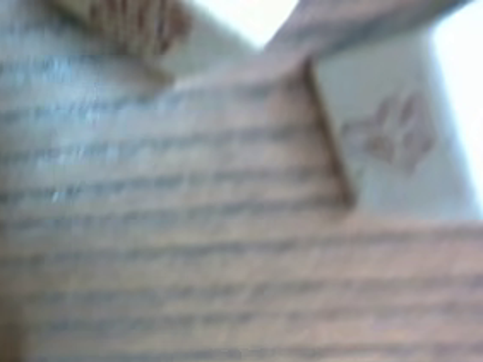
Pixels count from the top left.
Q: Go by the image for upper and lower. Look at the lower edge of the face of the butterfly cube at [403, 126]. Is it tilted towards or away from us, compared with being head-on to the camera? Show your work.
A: Normal (right, down, forward): [-0.82, 0.41, -0.39]
Result: Away.
